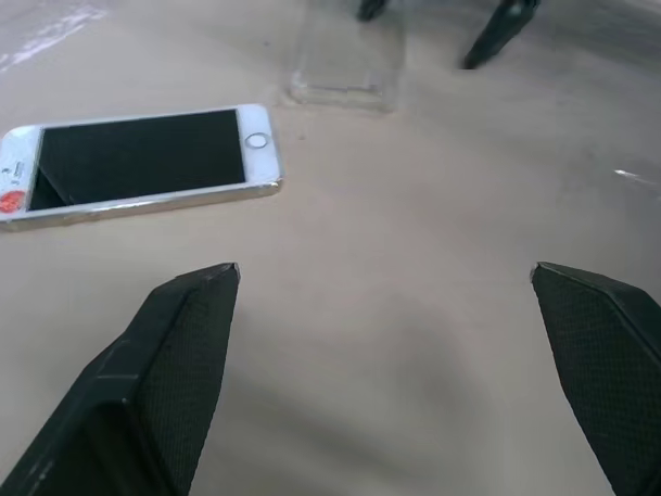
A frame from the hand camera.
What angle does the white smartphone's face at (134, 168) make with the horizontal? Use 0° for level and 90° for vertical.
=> 2°
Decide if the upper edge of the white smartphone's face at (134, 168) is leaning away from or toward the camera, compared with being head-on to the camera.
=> Away
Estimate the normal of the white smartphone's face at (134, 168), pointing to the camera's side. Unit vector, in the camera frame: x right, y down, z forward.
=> (0.03, -0.56, -0.83)
